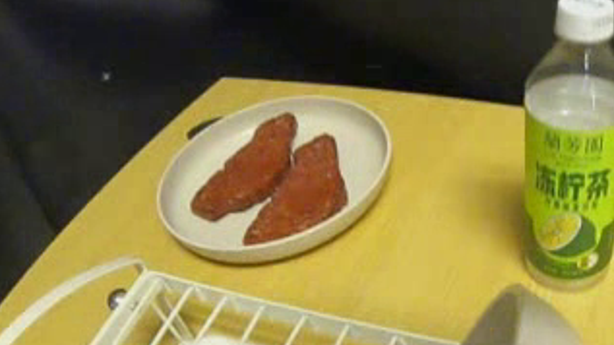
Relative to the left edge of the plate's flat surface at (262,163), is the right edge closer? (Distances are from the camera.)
yes
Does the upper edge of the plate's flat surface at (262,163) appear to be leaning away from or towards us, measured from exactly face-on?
away from us
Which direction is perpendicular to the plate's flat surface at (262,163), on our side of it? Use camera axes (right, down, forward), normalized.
(-0.26, -0.74, -0.62)
